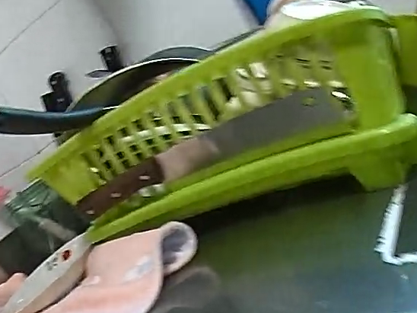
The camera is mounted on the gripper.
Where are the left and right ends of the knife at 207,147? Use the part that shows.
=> 80,213 and 343,101
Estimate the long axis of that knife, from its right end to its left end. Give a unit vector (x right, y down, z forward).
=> (-0.83, 0.37, 0.42)
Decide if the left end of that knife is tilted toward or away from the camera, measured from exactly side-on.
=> away
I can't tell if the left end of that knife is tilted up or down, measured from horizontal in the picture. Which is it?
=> down
